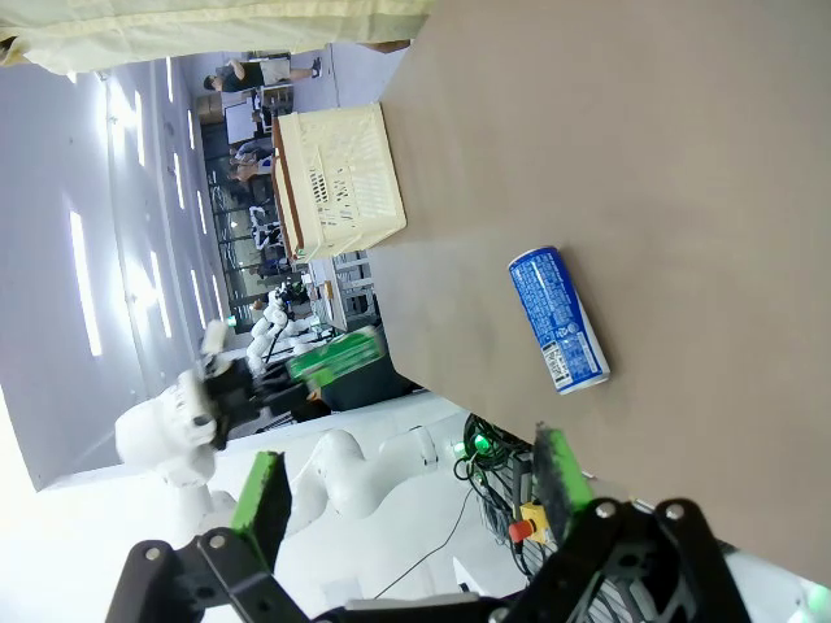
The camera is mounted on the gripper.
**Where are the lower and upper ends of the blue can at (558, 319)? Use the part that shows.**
(586, 387) and (528, 251)

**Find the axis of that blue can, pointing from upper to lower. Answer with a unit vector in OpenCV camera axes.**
[0.31, 0.90, -0.31]

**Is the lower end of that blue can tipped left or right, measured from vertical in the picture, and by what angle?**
23° right

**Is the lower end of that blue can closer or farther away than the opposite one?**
closer

